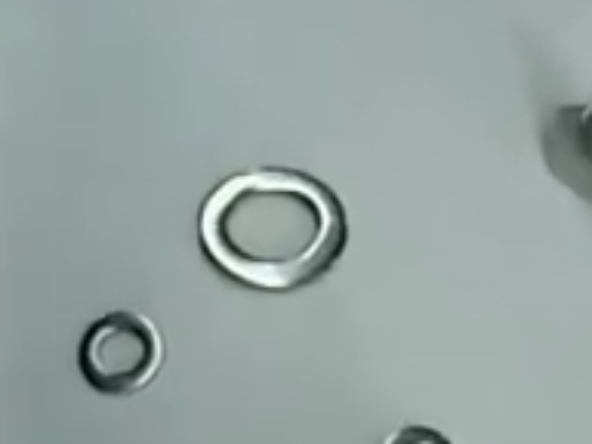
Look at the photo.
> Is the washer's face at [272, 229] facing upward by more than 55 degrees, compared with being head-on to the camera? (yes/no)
No
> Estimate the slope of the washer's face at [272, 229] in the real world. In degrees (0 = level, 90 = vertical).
1 degree
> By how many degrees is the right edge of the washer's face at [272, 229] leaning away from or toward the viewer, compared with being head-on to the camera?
Away from the viewer by 2 degrees
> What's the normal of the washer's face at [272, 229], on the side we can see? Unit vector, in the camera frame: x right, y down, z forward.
x=0.07, y=-0.58, z=-0.81
